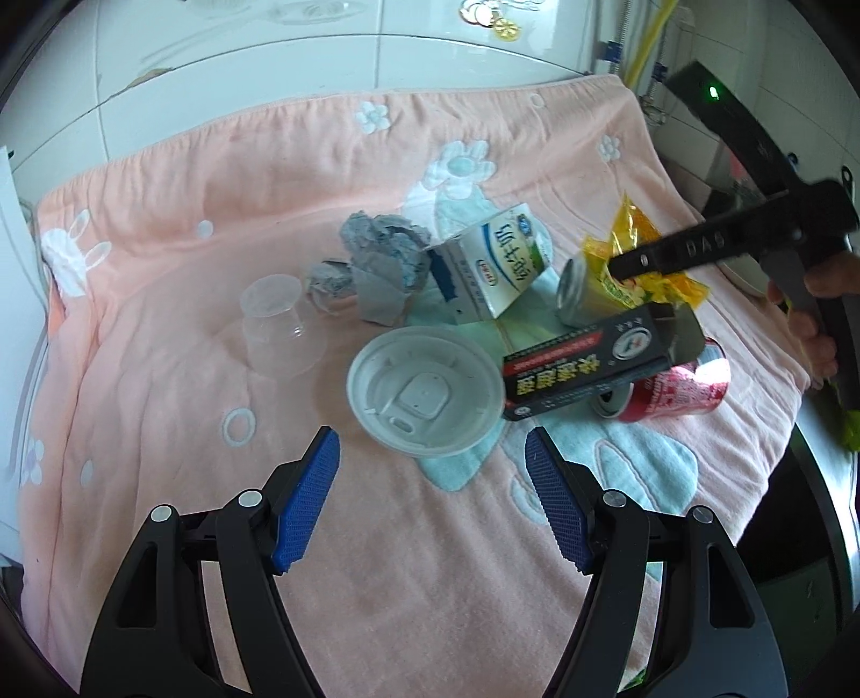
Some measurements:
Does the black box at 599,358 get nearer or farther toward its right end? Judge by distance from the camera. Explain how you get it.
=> Ends: right 698,320; left 497,393
Axis, left to right (right, down, forward): (0.75, -0.33, -0.58)
Result: Nearer
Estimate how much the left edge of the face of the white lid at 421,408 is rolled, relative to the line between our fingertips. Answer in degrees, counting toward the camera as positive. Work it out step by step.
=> Normal (right, down, forward): (0.06, -0.71, -0.70)
Line between the fingertips: (1.00, 0.01, 0.00)
Result: 3
